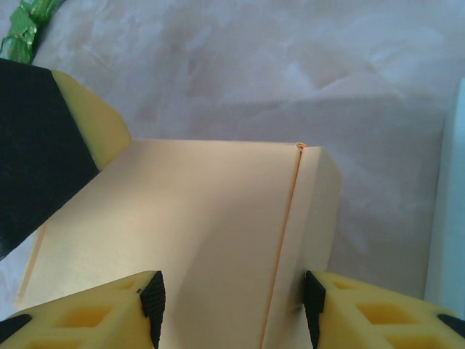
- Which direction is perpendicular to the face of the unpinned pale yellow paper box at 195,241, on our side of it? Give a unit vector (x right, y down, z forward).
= (-0.43, -0.25, -0.86)
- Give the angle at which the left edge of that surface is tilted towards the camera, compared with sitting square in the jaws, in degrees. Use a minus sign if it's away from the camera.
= -26
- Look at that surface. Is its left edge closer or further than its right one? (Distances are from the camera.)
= Further
